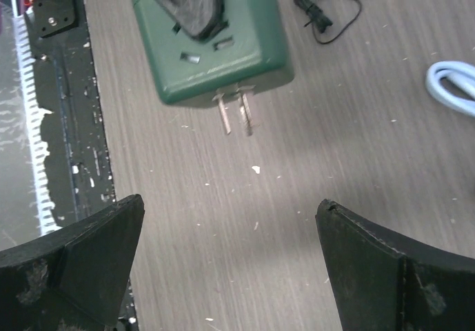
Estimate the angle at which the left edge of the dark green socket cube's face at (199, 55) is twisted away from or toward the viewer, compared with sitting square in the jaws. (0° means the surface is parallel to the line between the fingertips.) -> Away by 16 degrees.
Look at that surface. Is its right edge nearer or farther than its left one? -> Nearer.
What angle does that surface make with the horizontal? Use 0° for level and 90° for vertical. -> 12 degrees.
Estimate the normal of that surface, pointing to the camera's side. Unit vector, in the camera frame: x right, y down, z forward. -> [-0.27, 0.13, -0.95]
